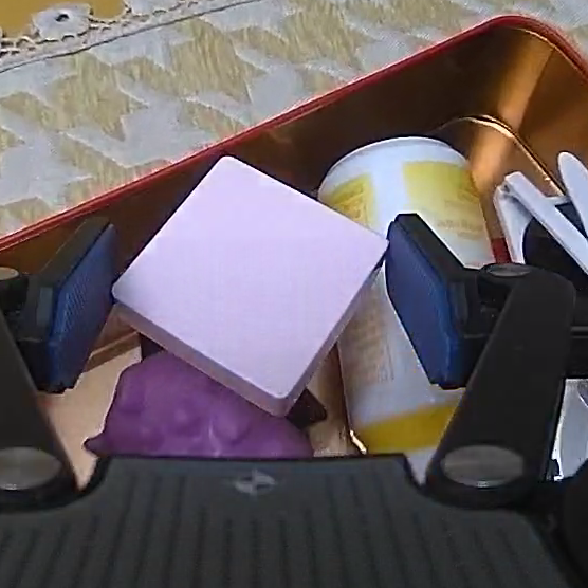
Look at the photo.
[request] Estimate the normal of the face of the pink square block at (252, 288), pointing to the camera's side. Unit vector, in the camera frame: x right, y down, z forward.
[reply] (0.04, -0.38, -0.92)
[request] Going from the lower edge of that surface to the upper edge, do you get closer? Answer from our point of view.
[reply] No.
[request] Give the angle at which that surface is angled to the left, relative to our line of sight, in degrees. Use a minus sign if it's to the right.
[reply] 0
